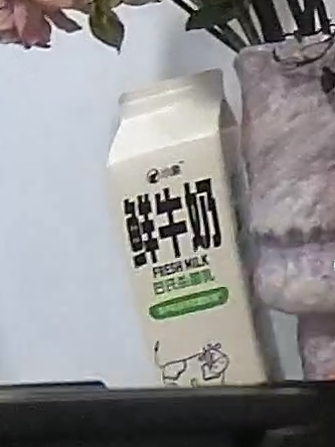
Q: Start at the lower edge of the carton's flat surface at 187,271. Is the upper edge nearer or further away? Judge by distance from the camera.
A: Nearer
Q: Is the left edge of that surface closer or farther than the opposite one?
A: Farther
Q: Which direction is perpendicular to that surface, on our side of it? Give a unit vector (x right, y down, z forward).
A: [-0.26, 0.15, -0.95]
